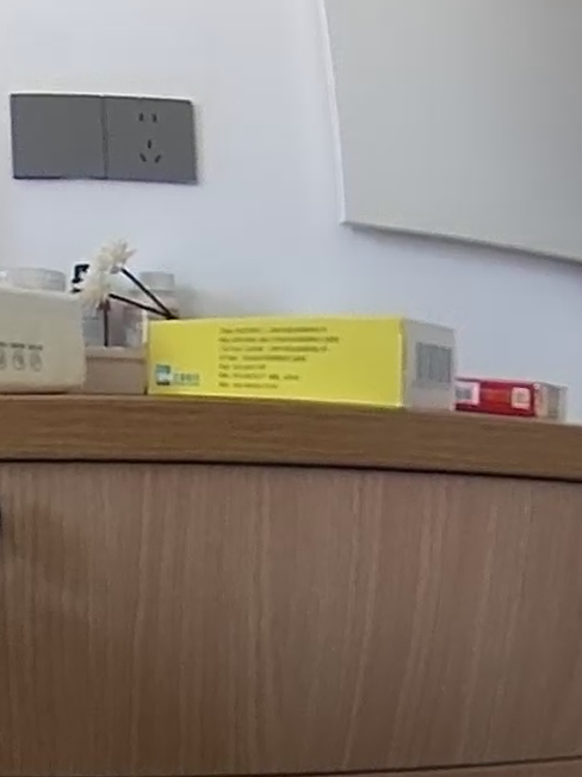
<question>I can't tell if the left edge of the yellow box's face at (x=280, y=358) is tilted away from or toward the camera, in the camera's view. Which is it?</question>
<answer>Away from the camera.</answer>
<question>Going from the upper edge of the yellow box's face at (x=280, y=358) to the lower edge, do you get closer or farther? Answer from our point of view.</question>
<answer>Closer.</answer>
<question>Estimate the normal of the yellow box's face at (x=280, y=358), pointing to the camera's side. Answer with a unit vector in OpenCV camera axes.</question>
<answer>[-0.60, -0.12, -0.79]</answer>
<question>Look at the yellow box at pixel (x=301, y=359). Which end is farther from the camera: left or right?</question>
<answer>The left end.</answer>
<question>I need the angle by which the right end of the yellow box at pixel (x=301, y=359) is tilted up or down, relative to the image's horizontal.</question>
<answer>Down by 2°.</answer>
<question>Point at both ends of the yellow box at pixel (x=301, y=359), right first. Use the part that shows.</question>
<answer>(x=454, y=367) and (x=147, y=357)</answer>
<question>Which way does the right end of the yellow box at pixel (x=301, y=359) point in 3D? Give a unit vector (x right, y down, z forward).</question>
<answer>[0.80, 0.03, -0.60]</answer>
